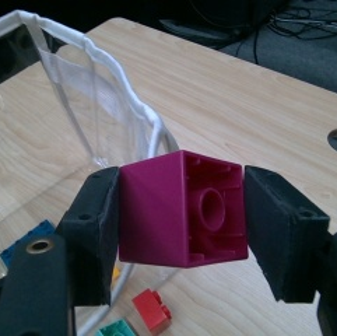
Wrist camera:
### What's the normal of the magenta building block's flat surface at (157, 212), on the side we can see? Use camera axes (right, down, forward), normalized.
x=-0.58, y=-0.09, z=-0.81

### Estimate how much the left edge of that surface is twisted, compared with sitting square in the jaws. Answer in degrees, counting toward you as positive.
-38

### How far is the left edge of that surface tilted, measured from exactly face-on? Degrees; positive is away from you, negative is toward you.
38

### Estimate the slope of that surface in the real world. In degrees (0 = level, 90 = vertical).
42°

